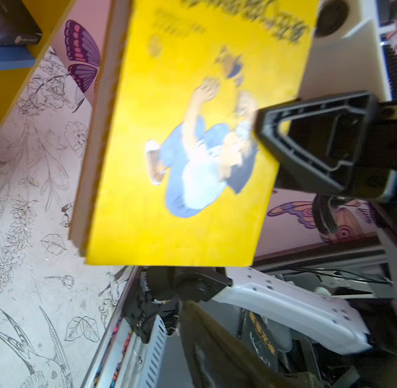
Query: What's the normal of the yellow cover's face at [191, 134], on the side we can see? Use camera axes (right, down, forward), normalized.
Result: [0.71, 0.18, -0.68]
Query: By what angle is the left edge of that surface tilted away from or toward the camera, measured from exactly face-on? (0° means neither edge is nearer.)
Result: Toward the camera by 44 degrees
